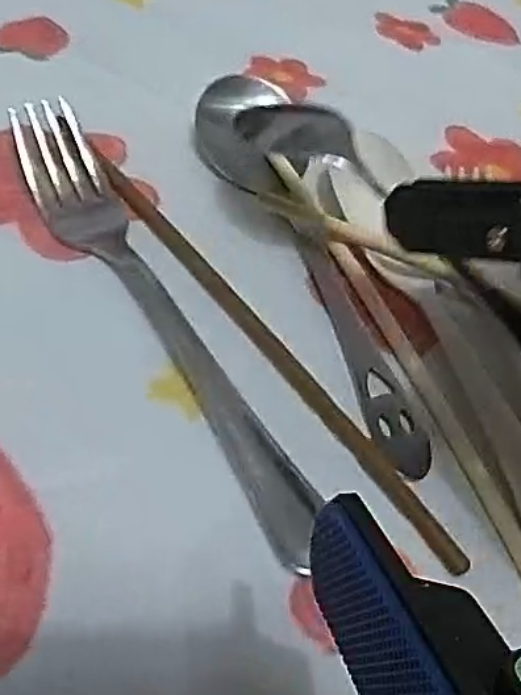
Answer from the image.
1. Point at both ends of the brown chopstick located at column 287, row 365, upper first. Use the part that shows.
column 100, row 162 and column 465, row 572
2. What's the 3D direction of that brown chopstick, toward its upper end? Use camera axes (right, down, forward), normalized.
x=-0.62, y=-0.69, z=0.38
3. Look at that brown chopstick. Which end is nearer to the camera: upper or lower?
lower
